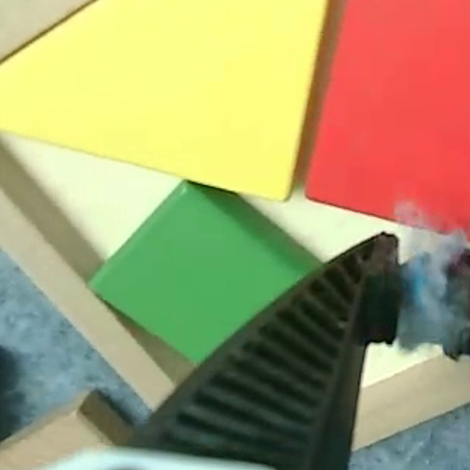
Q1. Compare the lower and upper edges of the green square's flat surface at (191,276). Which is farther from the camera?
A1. Lower.

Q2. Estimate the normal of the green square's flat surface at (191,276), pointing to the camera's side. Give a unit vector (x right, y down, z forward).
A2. [-0.33, 0.49, -0.81]

